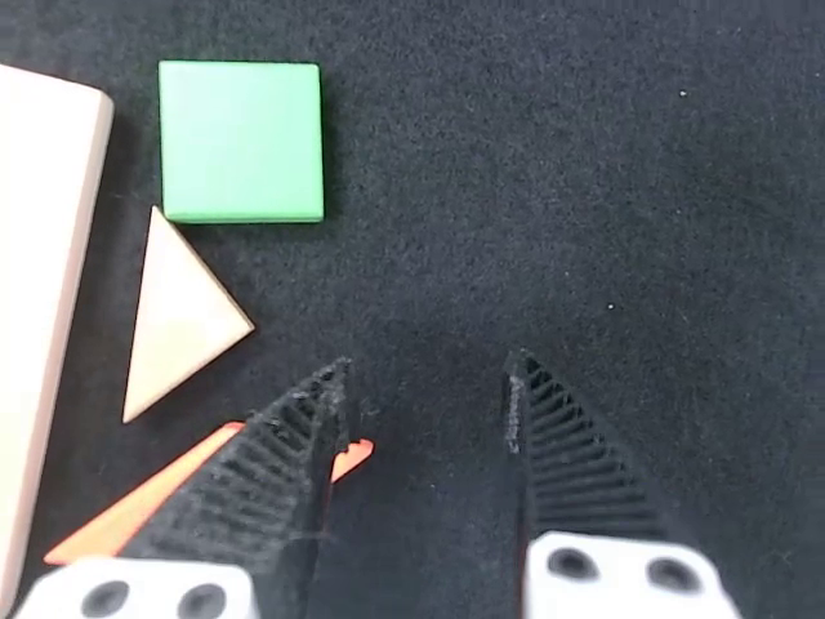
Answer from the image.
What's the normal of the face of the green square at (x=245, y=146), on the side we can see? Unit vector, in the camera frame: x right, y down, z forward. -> [0.15, 0.01, -0.99]
